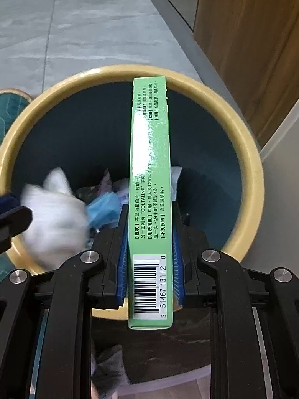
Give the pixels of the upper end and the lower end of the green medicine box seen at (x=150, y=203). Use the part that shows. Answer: (x=149, y=76) and (x=152, y=329)
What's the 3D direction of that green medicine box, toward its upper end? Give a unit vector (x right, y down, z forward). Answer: [-0.01, -0.98, 0.22]
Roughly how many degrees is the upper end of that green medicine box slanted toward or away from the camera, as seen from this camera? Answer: 16 deg away from the camera.
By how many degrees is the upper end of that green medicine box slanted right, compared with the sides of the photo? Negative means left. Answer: -1
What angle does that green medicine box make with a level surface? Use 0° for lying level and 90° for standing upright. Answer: 6 deg.
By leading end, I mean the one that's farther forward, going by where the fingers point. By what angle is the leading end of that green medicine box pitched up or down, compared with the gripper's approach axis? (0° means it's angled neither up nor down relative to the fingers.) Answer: 51 deg up.
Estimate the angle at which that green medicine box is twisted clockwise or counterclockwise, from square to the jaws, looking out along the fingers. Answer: 1 deg counterclockwise.
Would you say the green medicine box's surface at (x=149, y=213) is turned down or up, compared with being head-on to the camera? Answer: Up.
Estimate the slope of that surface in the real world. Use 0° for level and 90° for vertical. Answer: 8 deg.
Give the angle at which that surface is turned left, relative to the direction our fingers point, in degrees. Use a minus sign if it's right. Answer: 5
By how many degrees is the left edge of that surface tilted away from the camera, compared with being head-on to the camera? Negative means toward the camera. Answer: 5
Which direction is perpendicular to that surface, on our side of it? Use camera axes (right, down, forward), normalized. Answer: [-0.08, -0.22, -0.97]
